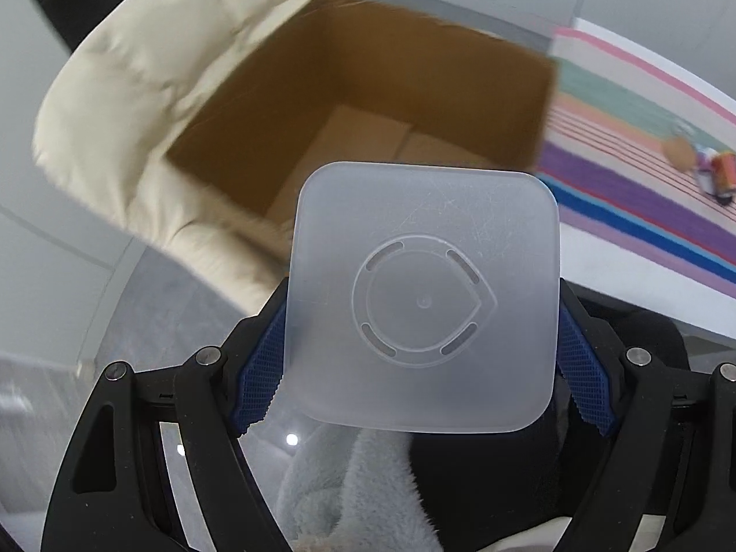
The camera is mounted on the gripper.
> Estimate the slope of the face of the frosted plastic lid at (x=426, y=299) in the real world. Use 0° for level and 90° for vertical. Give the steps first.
Normal (right, down, forward): (-0.16, -0.02, -0.99)
Up: (-0.13, -0.20, -0.97)
Result: 10°
